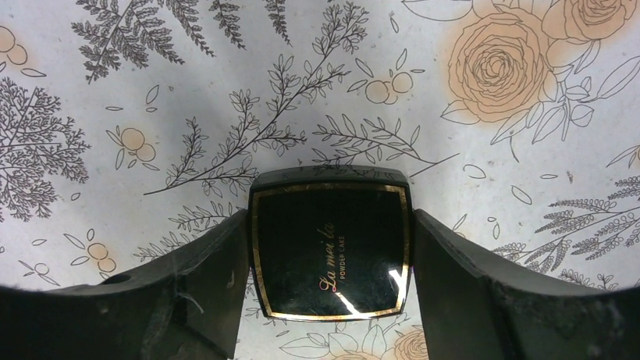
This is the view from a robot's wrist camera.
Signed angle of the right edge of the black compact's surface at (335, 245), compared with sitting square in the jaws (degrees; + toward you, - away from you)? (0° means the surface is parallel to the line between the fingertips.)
0

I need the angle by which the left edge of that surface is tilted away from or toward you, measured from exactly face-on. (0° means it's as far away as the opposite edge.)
0°

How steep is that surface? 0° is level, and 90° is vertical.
5°

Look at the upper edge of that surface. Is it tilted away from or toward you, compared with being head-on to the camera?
toward

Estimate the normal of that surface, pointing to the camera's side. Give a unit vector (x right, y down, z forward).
x=-0.05, y=0.22, z=-0.97

